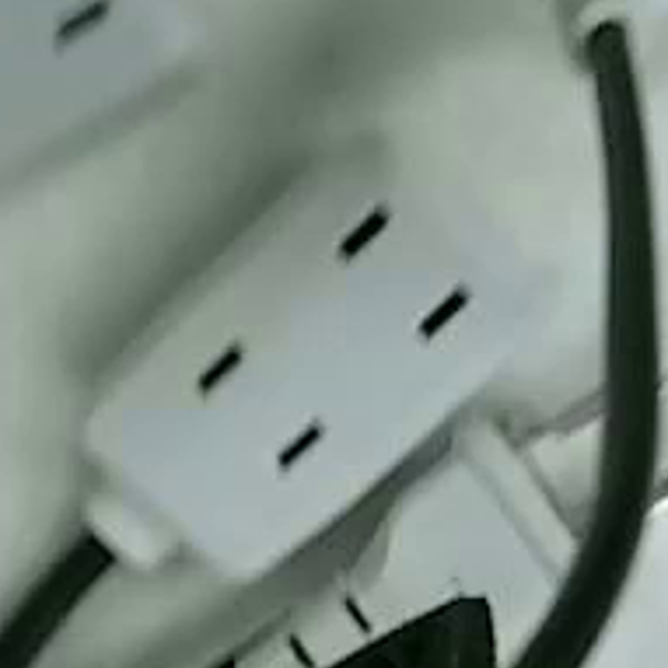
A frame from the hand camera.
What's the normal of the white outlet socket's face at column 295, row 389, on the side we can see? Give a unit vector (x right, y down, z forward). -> [0.03, 0.14, -0.99]
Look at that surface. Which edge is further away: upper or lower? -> Lower.
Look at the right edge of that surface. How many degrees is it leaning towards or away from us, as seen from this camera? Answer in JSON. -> {"direction": "away", "degrees": 1}
